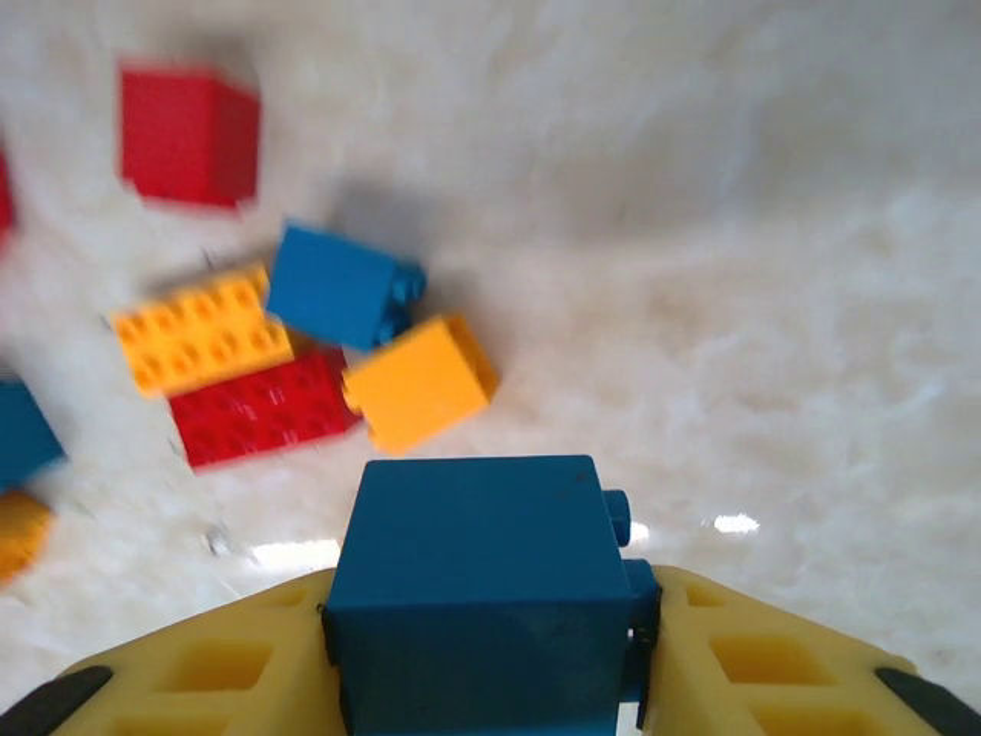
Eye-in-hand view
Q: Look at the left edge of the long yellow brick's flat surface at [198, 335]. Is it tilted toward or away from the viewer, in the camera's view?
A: Away.
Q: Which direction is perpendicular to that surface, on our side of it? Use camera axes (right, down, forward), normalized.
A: [-0.13, 0.16, -0.98]
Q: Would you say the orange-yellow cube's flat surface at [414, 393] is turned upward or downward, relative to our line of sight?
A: Down.
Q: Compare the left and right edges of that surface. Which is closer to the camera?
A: Right.
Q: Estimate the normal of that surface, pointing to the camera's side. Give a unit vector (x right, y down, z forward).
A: [-0.11, 0.15, -0.98]
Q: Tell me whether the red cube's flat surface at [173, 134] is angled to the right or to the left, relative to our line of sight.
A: Left.
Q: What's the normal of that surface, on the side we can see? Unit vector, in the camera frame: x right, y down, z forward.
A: [-0.12, 0.19, -0.97]
